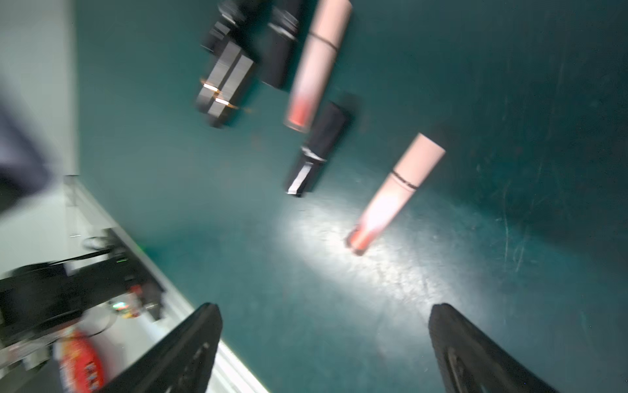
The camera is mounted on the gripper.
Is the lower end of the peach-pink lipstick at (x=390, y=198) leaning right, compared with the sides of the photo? no
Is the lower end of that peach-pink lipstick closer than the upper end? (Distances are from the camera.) no
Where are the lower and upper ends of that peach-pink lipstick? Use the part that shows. (x=350, y=250) and (x=434, y=141)
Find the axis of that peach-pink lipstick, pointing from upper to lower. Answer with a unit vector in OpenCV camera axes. [-0.42, 0.73, 0.54]
